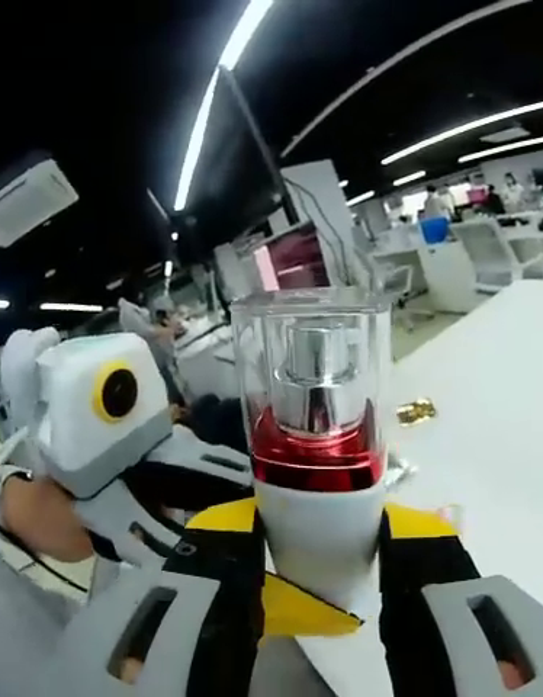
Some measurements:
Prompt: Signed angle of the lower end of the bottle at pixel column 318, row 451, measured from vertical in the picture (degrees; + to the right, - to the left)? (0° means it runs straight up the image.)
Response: 4

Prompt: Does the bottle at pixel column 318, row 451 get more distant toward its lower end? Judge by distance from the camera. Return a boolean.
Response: True

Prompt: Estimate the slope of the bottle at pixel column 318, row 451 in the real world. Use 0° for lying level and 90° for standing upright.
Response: 72 degrees.

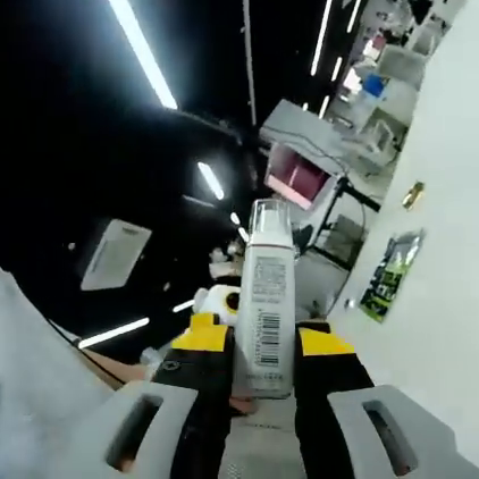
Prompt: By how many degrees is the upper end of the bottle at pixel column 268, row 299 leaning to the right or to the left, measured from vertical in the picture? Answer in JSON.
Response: {"direction": "right", "degrees": 3}

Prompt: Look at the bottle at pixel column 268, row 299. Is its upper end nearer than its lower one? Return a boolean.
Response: False

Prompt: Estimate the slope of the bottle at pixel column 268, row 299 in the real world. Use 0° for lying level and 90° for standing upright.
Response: 25 degrees.

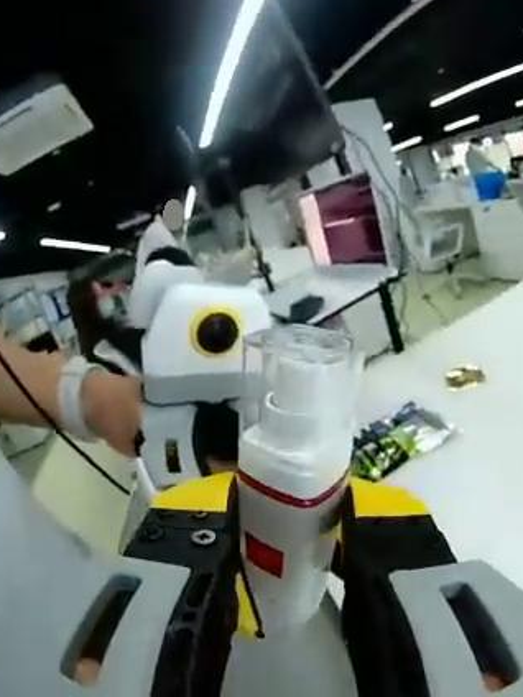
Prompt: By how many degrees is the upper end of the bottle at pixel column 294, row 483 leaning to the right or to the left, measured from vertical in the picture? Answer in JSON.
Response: {"direction": "right", "degrees": 6}

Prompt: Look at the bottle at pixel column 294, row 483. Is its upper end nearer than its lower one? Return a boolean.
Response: True

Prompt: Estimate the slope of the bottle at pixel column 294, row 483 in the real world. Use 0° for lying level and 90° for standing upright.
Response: 63 degrees.

